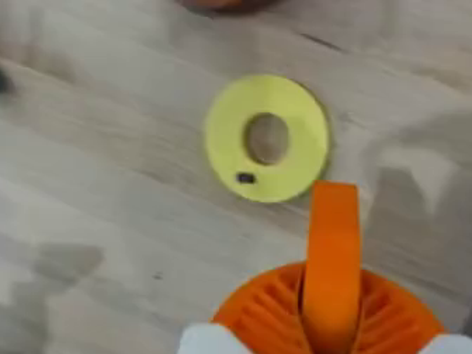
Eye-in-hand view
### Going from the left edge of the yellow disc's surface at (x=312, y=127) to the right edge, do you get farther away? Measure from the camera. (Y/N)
N

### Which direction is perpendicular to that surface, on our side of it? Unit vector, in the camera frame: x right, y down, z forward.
x=-0.30, y=0.08, z=-0.95

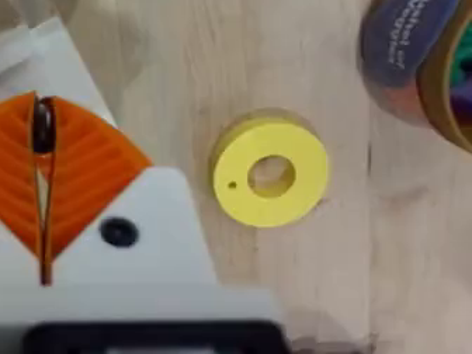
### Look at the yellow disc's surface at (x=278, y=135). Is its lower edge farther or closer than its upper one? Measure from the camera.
Farther.

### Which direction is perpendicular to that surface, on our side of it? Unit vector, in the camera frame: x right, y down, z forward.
x=0.33, y=0.42, z=-0.85

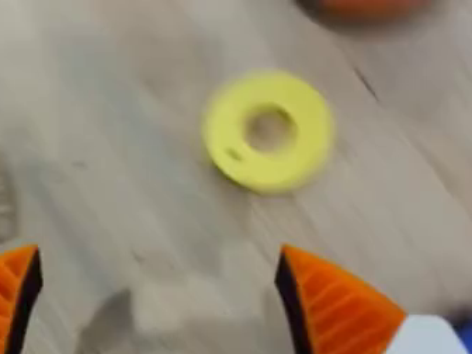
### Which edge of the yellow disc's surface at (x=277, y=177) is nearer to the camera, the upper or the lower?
Lower.

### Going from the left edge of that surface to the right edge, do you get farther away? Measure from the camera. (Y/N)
Y

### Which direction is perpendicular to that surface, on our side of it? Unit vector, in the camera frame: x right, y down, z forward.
x=0.09, y=-0.26, z=-0.96

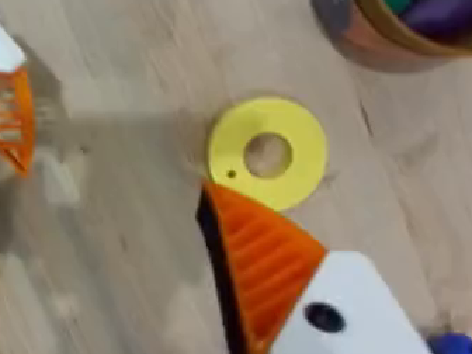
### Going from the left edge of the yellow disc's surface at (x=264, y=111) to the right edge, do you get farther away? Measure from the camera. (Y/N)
Y

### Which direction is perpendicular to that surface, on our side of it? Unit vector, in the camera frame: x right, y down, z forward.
x=0.26, y=0.11, z=-0.96

